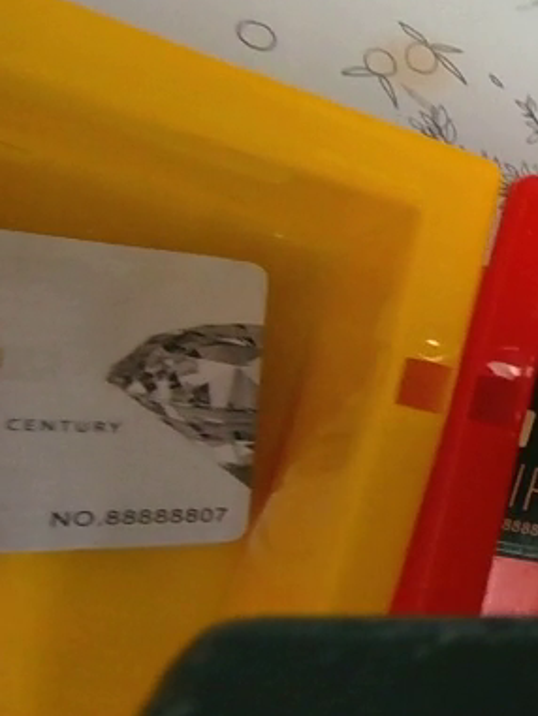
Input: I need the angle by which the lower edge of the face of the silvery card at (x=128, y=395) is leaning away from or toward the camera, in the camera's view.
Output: 4° away
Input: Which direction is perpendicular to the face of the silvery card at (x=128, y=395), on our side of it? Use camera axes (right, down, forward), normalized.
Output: x=0.08, y=0.04, z=-1.00
